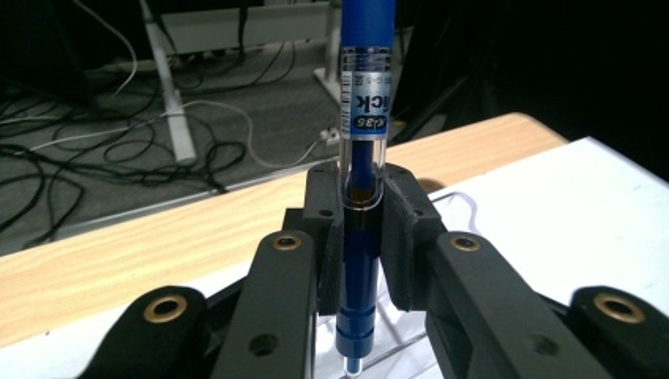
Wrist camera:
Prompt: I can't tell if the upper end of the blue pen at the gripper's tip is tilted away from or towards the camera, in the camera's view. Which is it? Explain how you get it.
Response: Ends: upper x=368, y=0; lower x=356, y=375
Axis, lower to upper (right, down, forward): [0.01, -0.96, -0.27]
Result: Towards.

